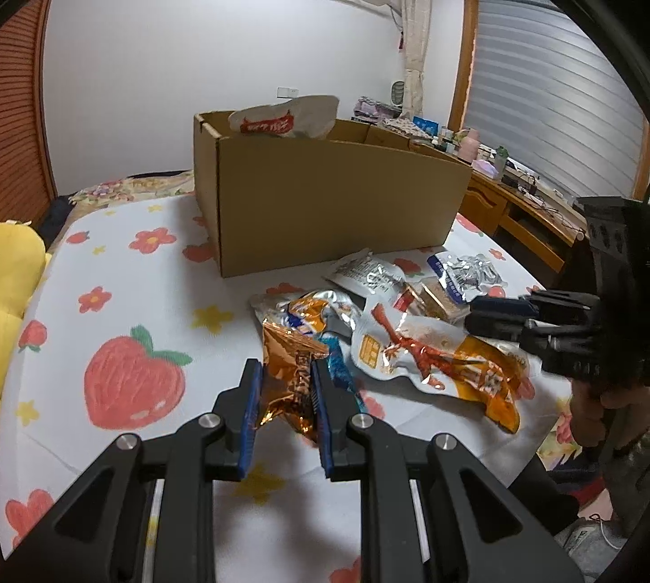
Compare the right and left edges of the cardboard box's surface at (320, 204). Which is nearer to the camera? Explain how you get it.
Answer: Normal (right, down, forward): [0.45, 0.68, -0.58]
Result: The left edge
